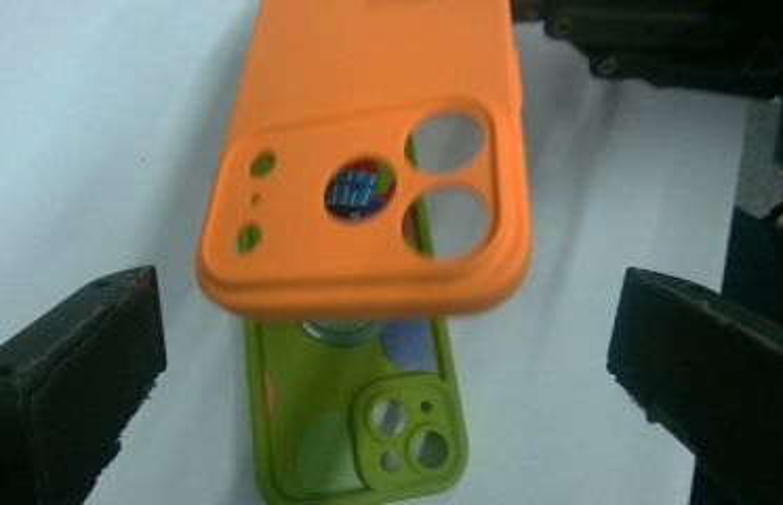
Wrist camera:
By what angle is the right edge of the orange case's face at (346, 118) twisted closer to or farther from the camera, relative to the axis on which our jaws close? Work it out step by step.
Normal (right, down, forward): (-0.19, -0.45, -0.87)
Line between the fingertips: (0.99, 0.00, 0.10)
Result: Closer by 16°
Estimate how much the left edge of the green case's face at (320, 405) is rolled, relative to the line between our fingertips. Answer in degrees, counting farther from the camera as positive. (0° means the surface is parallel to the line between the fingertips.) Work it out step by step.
Normal (right, down, forward): (0.22, -0.31, -0.93)
Line between the fingertips: (0.99, 0.00, 0.10)
Result: -7
